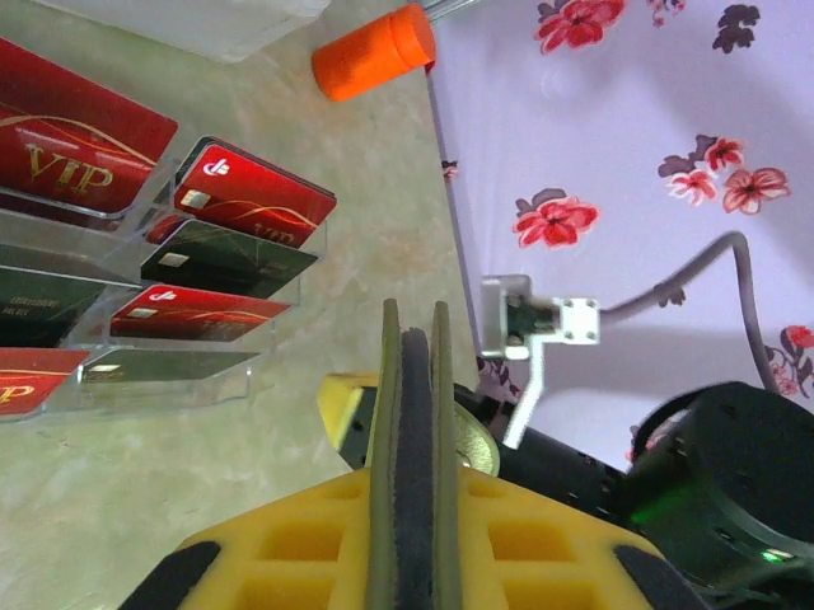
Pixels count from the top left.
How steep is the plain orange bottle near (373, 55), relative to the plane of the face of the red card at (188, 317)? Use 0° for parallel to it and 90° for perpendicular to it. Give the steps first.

Ends: right (431, 27); left (317, 82)
Axis, left to right (right, down, forward): [0.86, -0.17, -0.48]
Other normal: [0.34, 0.89, -0.29]
Result: 16°

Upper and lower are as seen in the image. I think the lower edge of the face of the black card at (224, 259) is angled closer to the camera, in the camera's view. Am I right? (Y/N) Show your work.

Normal (right, down, forward): [0.45, 0.82, -0.36]
Result: N

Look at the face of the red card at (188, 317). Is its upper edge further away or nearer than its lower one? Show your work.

Normal (right, down, forward): [0.34, 0.89, -0.29]
Result: nearer

